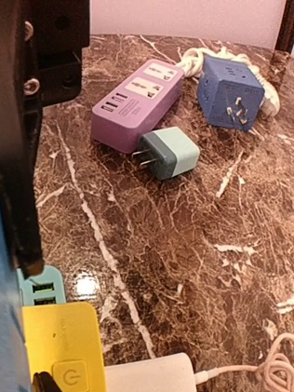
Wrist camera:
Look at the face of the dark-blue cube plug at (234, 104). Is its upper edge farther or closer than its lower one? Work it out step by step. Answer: Normal (right, down, forward): [0.05, 0.73, -0.68]
Result: Closer.
